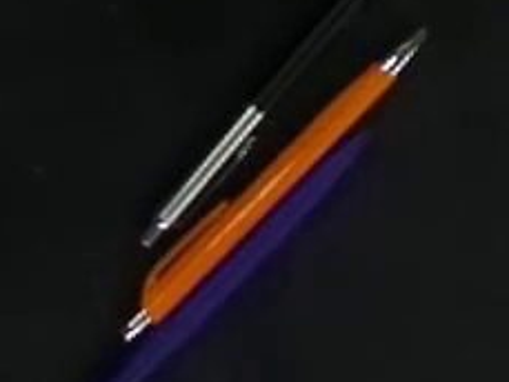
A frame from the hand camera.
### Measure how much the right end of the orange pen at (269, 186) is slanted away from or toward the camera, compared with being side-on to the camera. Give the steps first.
Ends: right (426, 32); left (118, 334)
Axis, left to right (right, down, forward): x=0.70, y=-0.70, z=-0.12
Result: 6 degrees toward the camera

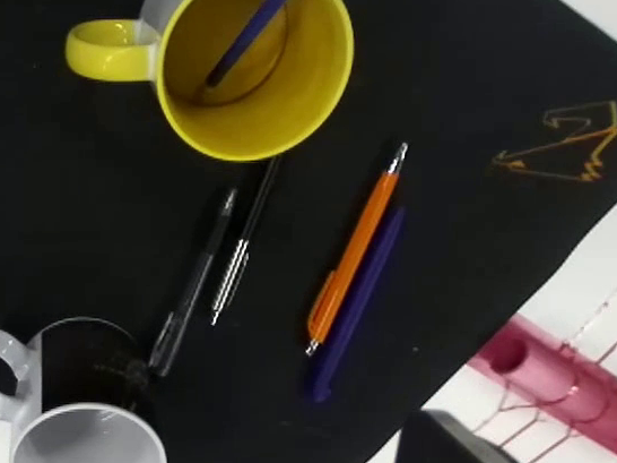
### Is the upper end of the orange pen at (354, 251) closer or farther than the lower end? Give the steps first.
Ends: upper (407, 142); lower (304, 353)
Axis, lower to upper (right, down, forward): x=0.37, y=-0.90, z=-0.23
Result: closer

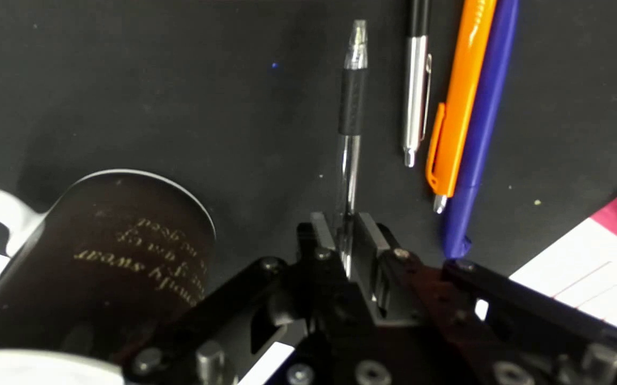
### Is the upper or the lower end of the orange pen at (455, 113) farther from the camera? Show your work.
Ends: lower (432, 211); upper (482, 0)
Axis, upper to lower (right, down, forward): x=-0.01, y=0.84, z=0.55
Result: the lower end

